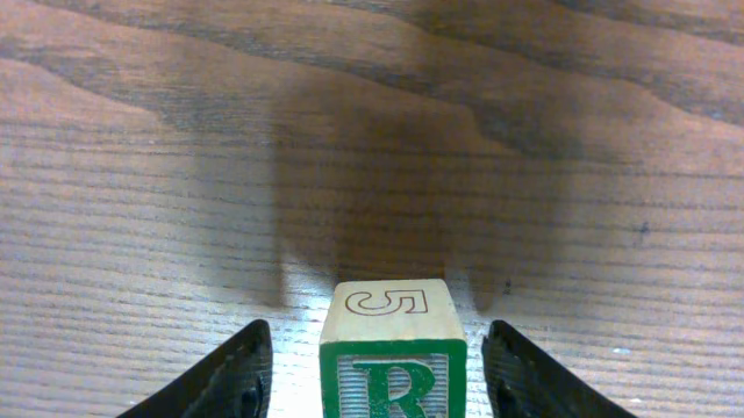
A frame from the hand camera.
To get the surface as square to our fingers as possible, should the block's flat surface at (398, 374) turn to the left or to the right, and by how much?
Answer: turn it 2° to the right
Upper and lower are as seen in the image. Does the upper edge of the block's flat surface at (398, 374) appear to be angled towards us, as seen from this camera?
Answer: yep
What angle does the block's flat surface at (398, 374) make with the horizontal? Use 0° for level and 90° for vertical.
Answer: 3°
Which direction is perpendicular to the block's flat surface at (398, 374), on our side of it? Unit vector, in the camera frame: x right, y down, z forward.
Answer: (-0.03, 0.15, -0.99)
